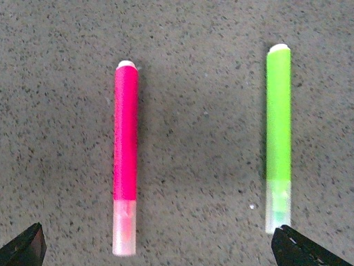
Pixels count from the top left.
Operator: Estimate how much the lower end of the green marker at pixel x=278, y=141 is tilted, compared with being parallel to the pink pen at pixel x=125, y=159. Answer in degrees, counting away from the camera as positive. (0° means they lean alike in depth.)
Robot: 0
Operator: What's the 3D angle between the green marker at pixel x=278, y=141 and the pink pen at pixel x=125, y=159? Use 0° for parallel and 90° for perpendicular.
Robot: 2 degrees
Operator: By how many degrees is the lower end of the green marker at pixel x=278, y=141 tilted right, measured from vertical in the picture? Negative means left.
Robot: 0
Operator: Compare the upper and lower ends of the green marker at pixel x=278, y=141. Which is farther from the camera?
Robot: the upper end
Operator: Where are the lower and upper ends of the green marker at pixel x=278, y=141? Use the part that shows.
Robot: x=278, y=234 and x=278, y=44
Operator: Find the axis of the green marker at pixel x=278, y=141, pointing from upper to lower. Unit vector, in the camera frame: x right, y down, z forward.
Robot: [-0.03, 0.97, -0.24]
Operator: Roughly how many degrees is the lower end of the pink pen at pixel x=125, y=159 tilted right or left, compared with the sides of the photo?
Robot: left by 1 degree
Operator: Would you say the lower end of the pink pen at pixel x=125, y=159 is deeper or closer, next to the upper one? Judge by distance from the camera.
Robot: closer
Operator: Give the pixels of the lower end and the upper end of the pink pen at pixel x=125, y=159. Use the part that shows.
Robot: x=123, y=255 and x=127, y=60
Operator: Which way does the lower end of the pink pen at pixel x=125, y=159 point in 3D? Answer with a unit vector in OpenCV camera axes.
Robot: [0.01, 0.97, -0.25]
